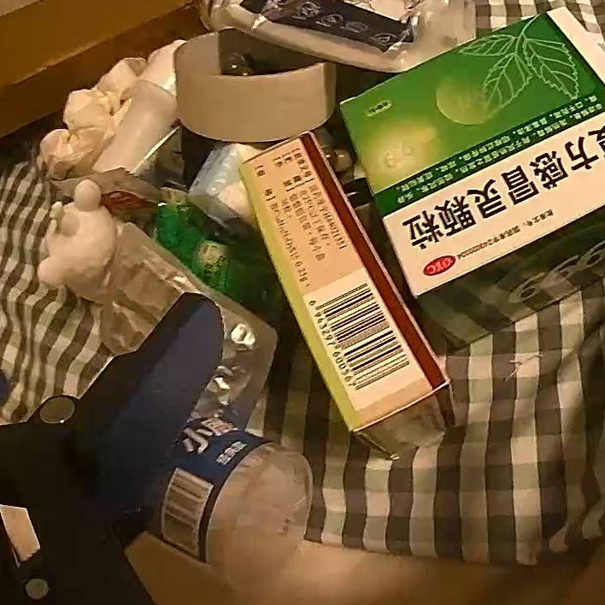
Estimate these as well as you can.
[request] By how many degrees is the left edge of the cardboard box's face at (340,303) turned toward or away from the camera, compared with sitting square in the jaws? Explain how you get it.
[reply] Normal (right, down, forward): x=-0.33, y=-0.38, z=-0.87
Line between the fingertips: x=0.97, y=0.04, z=-0.25
Result: away from the camera by 7 deg
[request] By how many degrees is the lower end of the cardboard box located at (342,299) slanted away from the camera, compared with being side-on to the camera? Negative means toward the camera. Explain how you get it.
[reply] Ends: lower (423,445); upper (271,147)
Axis, upper to lower (right, down, forward): x=0.35, y=0.80, z=-0.48
Result: -31
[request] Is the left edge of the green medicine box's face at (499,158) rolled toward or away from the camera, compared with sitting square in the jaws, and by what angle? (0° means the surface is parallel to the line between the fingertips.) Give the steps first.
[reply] Normal (right, down, forward): x=-0.42, y=-0.23, z=-0.88
Line between the fingertips: x=0.97, y=0.04, z=-0.25
Result: away from the camera by 11 deg
